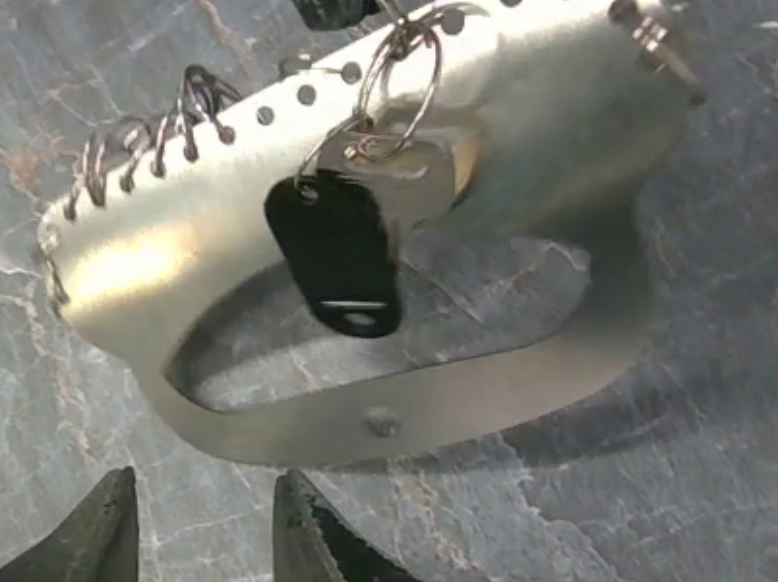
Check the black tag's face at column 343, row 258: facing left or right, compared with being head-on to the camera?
left
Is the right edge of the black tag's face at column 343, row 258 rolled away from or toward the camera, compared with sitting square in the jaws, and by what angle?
11 degrees toward
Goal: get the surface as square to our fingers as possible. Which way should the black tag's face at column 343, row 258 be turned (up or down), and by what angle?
turn it 14 degrees up
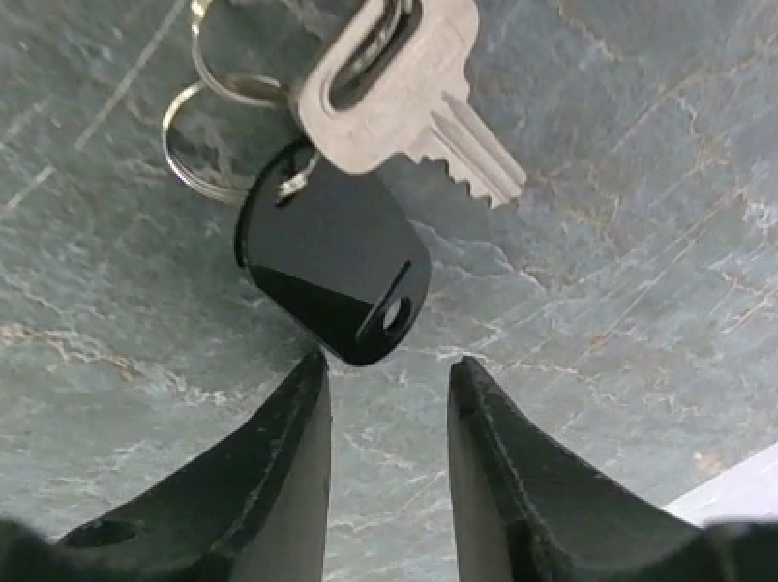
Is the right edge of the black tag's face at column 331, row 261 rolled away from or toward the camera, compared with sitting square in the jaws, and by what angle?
45 degrees away
